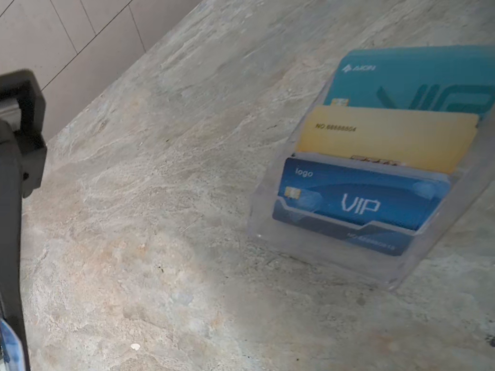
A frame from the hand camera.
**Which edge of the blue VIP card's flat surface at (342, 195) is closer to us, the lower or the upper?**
The upper edge.

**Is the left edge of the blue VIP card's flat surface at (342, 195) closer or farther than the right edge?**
Farther.

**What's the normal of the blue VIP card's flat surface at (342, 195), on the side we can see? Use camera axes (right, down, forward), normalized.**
[-0.54, 0.37, -0.76]

